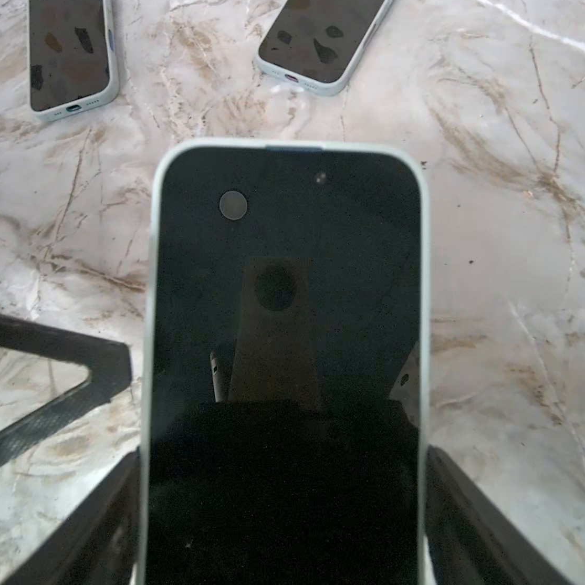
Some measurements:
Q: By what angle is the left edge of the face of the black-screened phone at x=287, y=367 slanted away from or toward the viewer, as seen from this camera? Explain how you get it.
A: Normal (right, down, forward): x=0.06, y=0.01, z=-1.00
Result: Toward by 3°.
